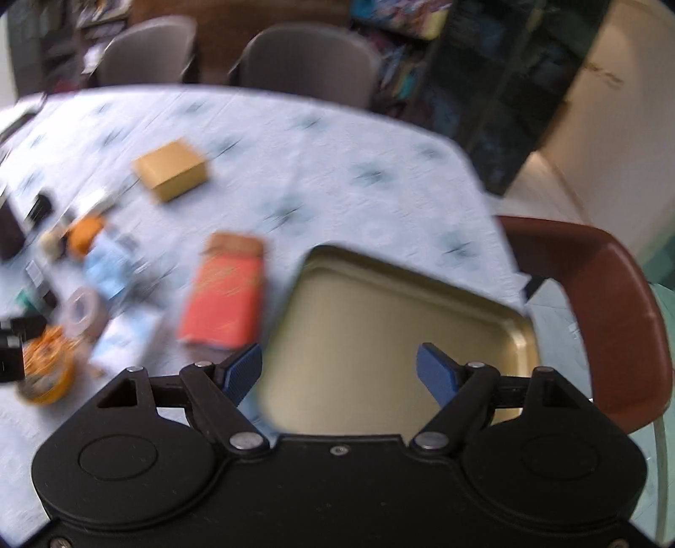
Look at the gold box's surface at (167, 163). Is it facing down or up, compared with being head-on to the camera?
Up
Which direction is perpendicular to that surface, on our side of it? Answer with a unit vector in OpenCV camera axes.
[0.21, -0.56, -0.80]
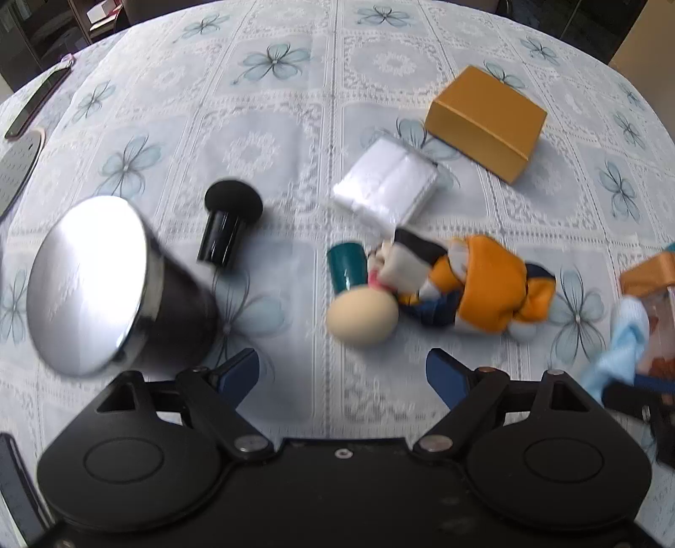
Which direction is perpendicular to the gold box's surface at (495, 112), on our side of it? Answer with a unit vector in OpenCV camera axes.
[0.00, -0.30, -0.95]
